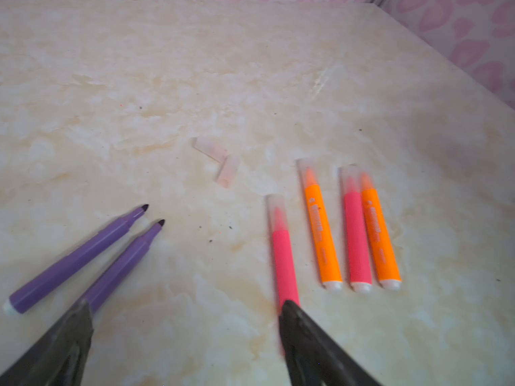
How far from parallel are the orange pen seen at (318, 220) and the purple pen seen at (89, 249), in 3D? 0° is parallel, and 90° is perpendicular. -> 39°
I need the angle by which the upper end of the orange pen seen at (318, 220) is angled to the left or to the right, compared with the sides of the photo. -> to the left by 13°
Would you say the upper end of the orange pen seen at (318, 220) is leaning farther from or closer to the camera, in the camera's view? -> farther from the camera
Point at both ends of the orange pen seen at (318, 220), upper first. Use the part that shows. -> (304, 158) and (334, 289)
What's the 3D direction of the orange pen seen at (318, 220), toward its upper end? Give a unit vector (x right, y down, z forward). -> [-0.06, -0.84, 0.53]
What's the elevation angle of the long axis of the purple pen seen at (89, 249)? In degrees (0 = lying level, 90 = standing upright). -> 1°
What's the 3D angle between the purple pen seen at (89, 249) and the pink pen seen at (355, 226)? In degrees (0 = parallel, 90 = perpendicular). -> 27°
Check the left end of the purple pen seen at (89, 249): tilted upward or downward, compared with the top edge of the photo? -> downward
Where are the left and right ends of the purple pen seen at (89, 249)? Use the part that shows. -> (12, 309) and (147, 204)
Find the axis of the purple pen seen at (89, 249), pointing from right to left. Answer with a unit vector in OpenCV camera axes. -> [-0.54, 0.55, -0.64]
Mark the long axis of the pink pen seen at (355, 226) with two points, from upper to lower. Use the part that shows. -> (349, 165) and (362, 292)
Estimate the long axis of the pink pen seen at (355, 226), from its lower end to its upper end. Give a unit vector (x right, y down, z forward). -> [0.14, -0.79, 0.59]
